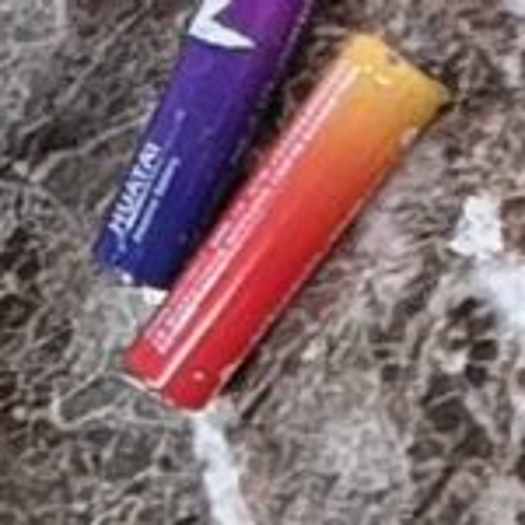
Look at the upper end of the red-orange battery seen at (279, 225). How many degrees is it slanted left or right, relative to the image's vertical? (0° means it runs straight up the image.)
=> right by 37°
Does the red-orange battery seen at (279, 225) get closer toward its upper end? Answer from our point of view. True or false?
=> true
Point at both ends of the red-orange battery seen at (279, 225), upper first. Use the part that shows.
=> (404, 58) and (154, 391)
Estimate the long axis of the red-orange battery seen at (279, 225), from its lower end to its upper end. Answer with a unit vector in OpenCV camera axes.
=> x=0.59, y=-0.78, z=-0.18
